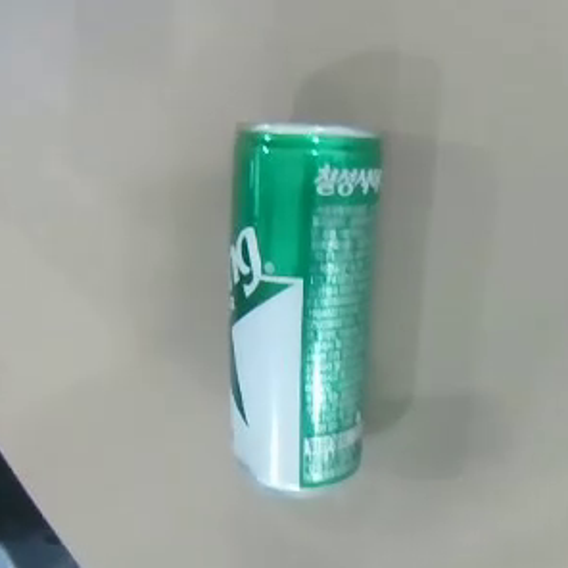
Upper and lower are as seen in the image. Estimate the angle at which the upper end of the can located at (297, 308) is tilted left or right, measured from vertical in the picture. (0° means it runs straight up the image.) 1 degree right
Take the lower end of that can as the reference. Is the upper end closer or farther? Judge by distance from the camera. Closer
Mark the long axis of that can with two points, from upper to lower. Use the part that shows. (306, 125) and (297, 492)
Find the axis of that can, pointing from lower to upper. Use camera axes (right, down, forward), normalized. x=0.02, y=-0.97, z=-0.25
